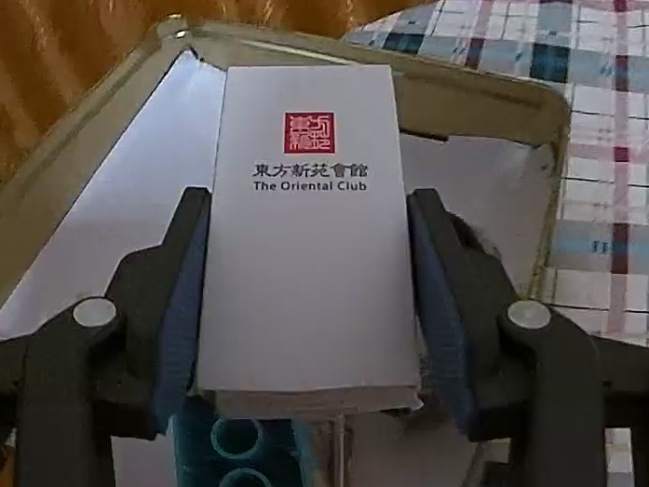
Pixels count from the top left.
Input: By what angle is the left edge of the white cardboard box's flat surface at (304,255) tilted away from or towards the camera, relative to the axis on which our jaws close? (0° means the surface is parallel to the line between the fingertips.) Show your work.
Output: Normal (right, down, forward): x=0.01, y=-0.36, z=-0.93
Line between the fingertips: x=1.00, y=0.00, z=0.03
Result: 1° away
